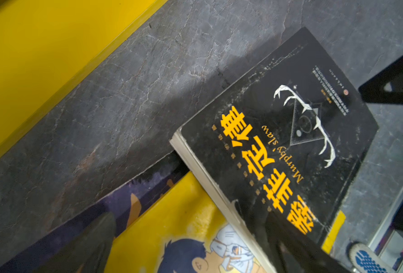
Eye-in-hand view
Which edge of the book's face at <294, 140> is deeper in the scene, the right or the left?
The right edge.

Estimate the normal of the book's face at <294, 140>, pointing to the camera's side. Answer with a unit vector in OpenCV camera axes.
(0.40, -0.21, -0.89)

